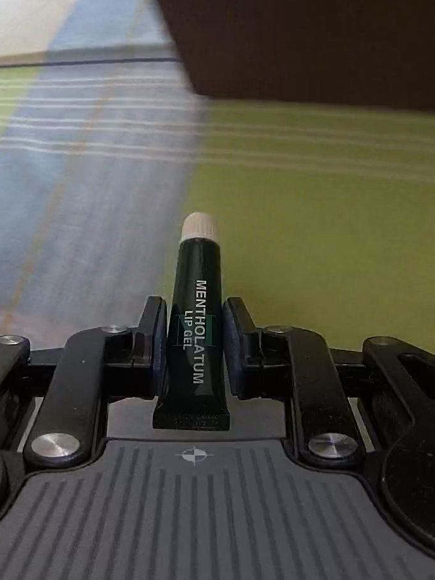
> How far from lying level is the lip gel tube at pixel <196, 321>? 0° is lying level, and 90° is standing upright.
26 degrees
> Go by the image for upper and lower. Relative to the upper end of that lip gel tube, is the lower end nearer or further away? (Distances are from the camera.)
nearer
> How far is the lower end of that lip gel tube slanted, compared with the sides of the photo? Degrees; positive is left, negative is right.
3
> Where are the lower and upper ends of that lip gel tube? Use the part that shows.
<191, 430> and <201, 212>
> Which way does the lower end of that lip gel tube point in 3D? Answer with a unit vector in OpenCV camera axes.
x=0.00, y=0.72, z=-0.70
